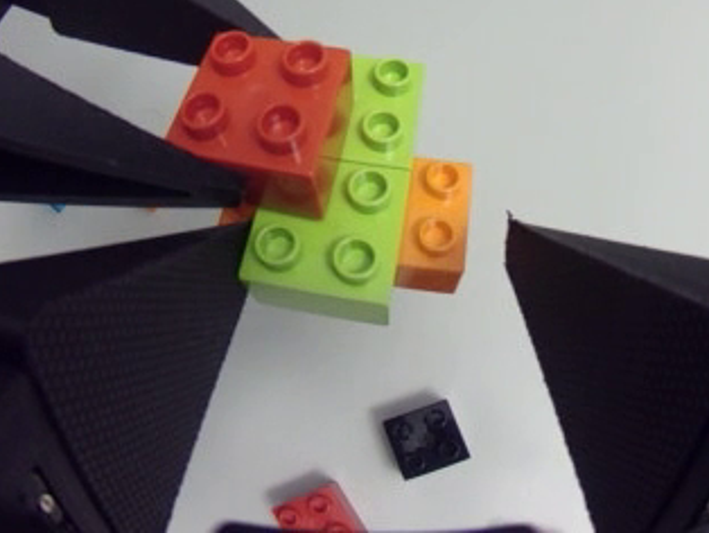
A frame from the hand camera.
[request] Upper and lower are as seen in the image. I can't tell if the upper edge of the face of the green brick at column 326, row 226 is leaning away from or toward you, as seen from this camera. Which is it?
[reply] Away.
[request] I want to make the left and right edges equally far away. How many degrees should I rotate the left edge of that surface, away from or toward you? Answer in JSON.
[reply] {"turn": "toward", "degrees": 7}
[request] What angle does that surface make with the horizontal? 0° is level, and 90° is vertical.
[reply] 7 degrees.
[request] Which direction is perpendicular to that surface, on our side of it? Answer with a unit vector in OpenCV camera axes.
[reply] [-0.06, -0.28, -0.96]
